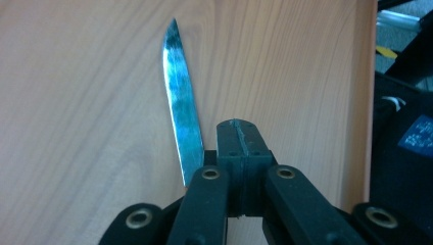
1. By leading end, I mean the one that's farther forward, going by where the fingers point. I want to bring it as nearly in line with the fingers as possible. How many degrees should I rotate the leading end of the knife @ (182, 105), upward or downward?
turn it 52 degrees downward
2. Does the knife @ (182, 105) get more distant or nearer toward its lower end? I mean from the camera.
nearer
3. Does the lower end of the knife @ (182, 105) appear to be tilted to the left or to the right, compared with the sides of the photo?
to the right
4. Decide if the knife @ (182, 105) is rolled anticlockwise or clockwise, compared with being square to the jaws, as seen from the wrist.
anticlockwise
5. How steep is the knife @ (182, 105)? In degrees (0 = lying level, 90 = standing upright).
0 degrees
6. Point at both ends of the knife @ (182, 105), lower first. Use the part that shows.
(195, 184) and (167, 20)
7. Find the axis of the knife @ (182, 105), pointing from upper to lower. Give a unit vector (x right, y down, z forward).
(0.20, 0.92, -0.33)
